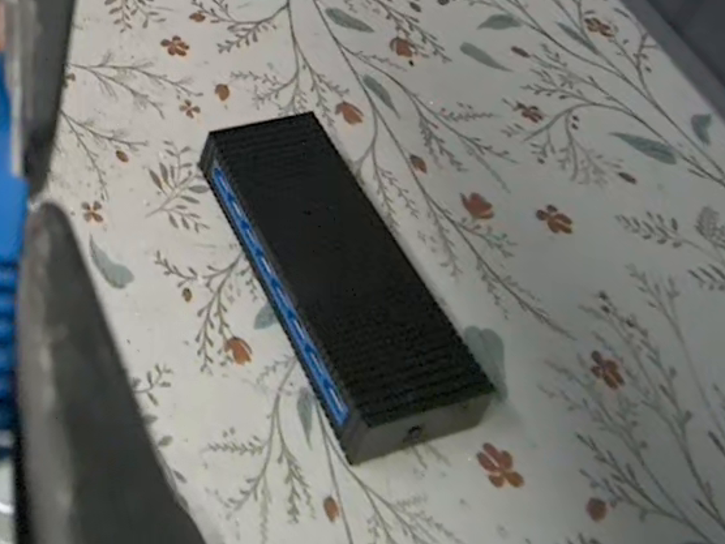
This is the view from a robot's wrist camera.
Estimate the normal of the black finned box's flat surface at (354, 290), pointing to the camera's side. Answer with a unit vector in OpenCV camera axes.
x=0.30, y=-0.55, z=-0.78

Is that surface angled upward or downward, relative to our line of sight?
upward

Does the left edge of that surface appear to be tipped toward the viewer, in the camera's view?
yes

